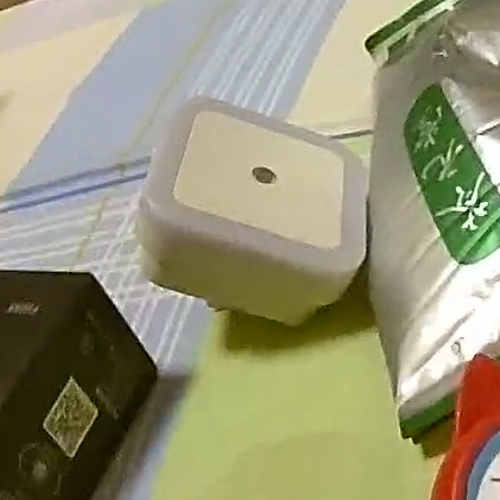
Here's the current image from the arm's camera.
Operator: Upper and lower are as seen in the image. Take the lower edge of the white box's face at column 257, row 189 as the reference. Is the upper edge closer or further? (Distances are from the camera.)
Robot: Further
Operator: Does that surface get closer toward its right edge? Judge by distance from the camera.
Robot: No
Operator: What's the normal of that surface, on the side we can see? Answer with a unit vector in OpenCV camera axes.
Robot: (0.30, -0.72, -0.62)
